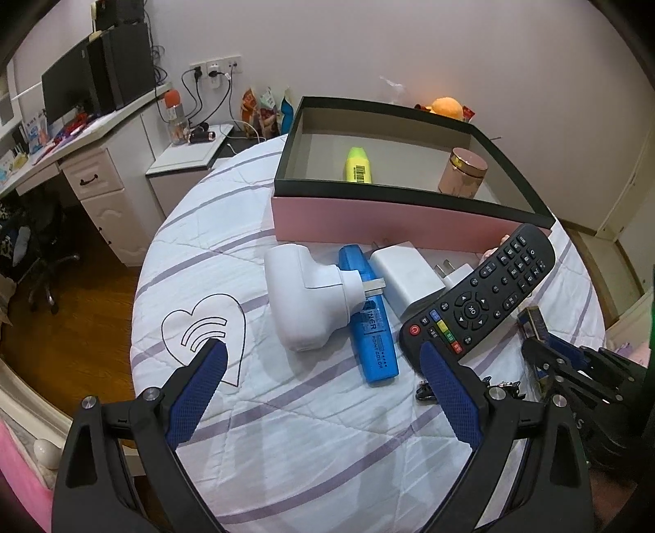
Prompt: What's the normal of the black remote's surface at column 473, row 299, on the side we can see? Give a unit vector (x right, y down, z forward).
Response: x=-0.25, y=-0.31, z=-0.92

